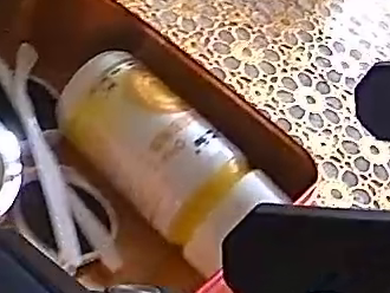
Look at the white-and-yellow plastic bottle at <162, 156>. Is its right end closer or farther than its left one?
Closer
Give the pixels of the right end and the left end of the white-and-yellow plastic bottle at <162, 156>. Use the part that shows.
<246, 242> and <76, 72>
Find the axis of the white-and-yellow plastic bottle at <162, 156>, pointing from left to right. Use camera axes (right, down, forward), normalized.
x=0.70, y=0.65, z=-0.31
